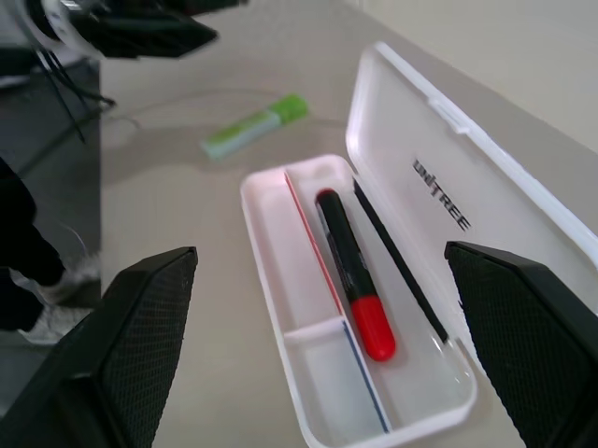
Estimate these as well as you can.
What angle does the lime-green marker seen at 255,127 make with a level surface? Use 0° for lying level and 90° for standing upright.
0 degrees
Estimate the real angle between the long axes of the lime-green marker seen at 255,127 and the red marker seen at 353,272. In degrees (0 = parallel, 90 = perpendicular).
66 degrees
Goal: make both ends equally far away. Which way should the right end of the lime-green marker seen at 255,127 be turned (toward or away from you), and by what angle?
turn it toward me by 21 degrees
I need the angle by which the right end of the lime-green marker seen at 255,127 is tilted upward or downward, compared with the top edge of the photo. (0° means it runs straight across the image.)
up by 28 degrees
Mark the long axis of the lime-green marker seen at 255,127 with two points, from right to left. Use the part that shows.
305,101 and 205,153
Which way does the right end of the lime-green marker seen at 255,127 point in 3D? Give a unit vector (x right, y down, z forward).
x=0.79, y=-0.52, z=0.32
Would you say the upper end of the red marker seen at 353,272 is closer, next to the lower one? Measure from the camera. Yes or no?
no
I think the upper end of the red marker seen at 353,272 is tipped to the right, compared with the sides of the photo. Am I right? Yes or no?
no
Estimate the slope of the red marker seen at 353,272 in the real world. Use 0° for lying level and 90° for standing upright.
1 degree
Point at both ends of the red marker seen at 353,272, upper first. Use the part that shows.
322,190 and 387,359
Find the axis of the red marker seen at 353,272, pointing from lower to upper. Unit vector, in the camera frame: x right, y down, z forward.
x=-0.23, y=-0.76, z=0.61
